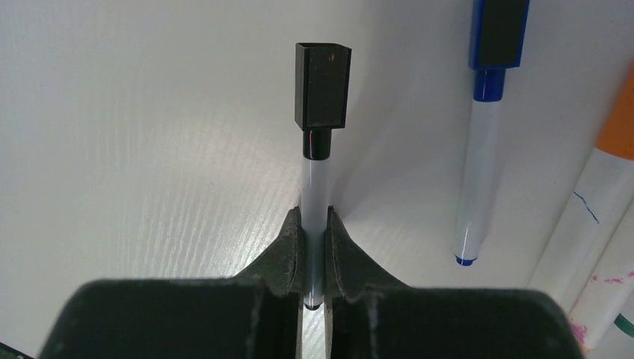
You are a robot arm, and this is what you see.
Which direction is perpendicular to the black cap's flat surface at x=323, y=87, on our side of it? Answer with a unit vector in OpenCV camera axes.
x=0.17, y=0.44, z=-0.88
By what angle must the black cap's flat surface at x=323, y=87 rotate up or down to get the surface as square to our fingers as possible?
Turn it down by 25 degrees.
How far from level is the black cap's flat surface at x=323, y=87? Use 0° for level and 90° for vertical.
24 degrees.
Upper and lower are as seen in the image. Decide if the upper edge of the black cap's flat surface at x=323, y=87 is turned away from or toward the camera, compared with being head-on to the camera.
Toward.
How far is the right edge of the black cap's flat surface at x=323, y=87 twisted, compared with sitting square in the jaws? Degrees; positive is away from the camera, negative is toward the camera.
10
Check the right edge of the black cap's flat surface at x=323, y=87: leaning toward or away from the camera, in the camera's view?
Away.
